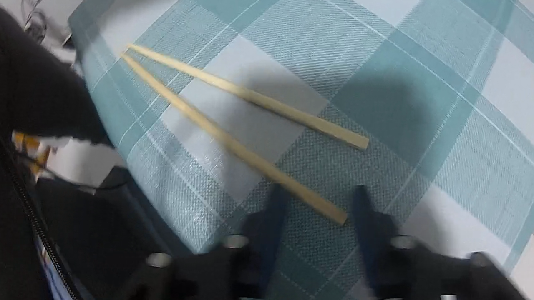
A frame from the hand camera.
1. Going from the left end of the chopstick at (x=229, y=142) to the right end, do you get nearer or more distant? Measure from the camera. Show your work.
Ends: right (x=346, y=219); left (x=122, y=54)
Axis, left to right (right, down, forward): [0.81, 0.55, -0.22]
Result: nearer
